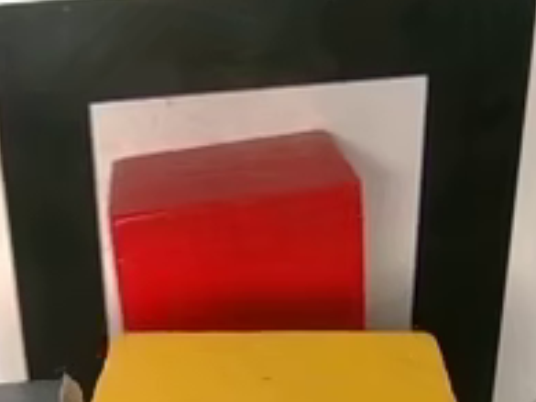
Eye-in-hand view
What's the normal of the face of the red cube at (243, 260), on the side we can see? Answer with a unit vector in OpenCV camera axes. x=0.12, y=0.21, z=-0.97
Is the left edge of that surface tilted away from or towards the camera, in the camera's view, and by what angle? towards by 6°
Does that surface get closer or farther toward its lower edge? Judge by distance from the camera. farther
